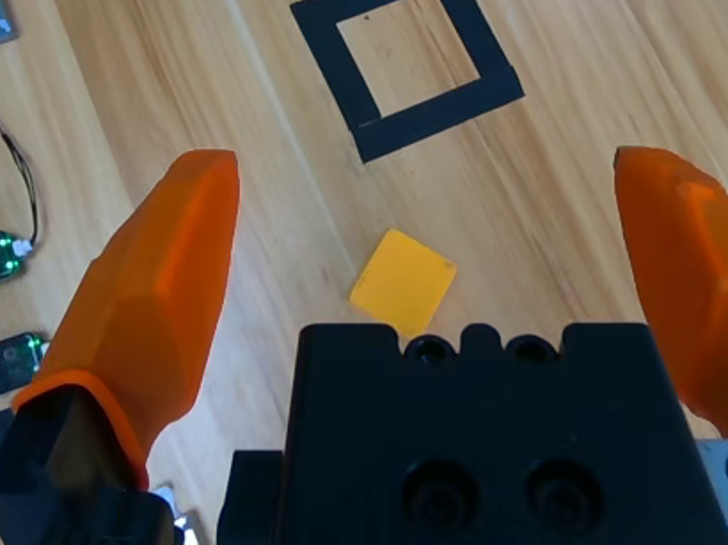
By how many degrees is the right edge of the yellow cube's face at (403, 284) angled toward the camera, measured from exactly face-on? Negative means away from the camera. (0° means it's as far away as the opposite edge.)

-8

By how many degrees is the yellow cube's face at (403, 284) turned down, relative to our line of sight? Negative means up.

-4

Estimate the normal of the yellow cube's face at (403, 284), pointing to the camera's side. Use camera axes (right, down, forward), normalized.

(0.08, -0.08, -0.99)

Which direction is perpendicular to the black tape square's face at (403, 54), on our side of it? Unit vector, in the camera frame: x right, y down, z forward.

(0.07, -0.07, -0.99)

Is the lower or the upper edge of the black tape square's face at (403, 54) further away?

upper

